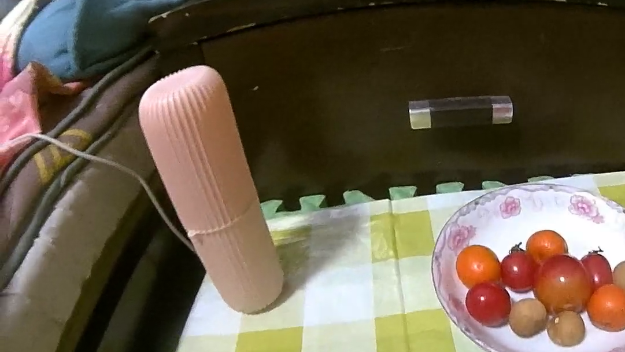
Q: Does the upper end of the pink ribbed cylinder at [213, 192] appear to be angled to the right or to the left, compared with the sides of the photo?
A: left
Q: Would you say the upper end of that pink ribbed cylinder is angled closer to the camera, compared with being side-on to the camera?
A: yep
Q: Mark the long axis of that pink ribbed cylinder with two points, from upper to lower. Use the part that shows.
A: [177, 72] and [262, 309]
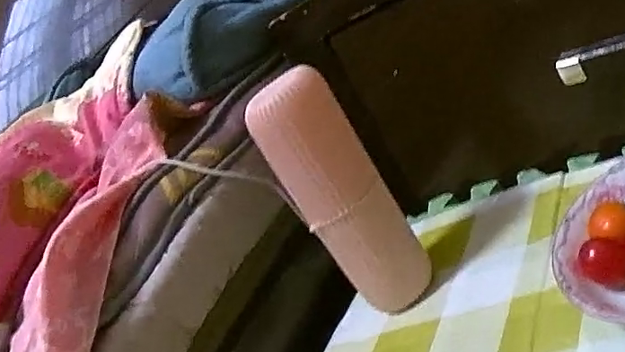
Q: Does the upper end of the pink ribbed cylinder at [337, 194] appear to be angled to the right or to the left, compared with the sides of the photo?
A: left
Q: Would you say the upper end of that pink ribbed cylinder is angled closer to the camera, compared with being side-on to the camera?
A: yep
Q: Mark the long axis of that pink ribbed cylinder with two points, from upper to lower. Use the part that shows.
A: [272, 80] and [408, 305]
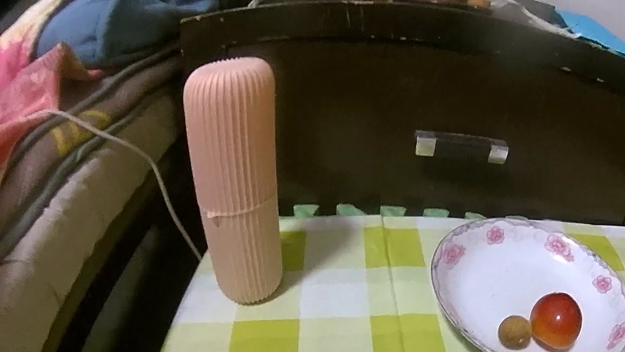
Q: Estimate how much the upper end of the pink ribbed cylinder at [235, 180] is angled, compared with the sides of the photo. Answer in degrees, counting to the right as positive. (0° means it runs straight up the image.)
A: -6
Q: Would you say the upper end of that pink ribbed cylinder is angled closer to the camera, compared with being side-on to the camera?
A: yep
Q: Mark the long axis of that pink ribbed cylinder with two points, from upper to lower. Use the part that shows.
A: [227, 59] and [254, 302]
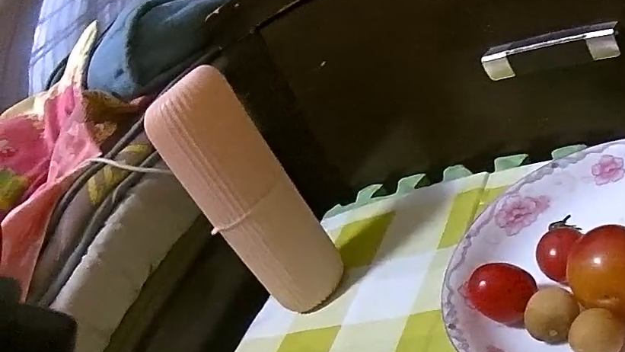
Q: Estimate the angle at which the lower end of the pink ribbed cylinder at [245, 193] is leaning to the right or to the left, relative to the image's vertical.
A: 35 degrees right
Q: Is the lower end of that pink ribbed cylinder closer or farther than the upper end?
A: farther
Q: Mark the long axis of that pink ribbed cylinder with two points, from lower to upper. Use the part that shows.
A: [325, 300] and [173, 85]
